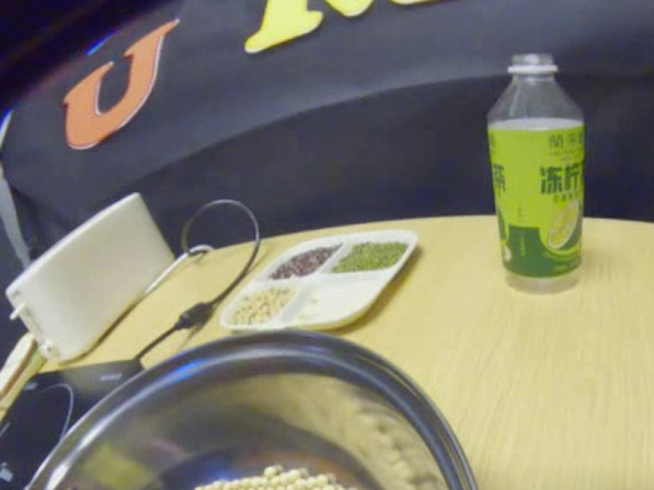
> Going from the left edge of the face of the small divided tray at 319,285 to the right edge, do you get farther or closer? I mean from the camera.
closer
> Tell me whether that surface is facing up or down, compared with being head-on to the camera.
up
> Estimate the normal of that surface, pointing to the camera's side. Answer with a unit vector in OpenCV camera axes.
(-0.29, -0.87, -0.39)
